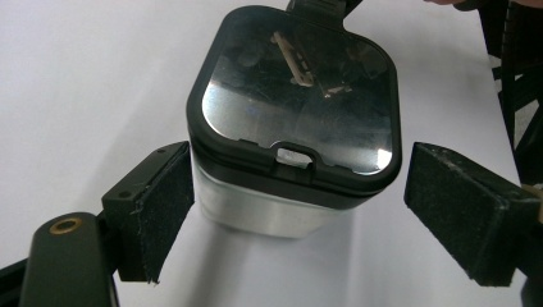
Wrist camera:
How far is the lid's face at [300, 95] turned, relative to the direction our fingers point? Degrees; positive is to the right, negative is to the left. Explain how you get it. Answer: Normal (right, down, forward): x=0.15, y=-0.44, z=-0.89
Fingers: x=0.00, y=-0.30, z=0.95
Result: 12
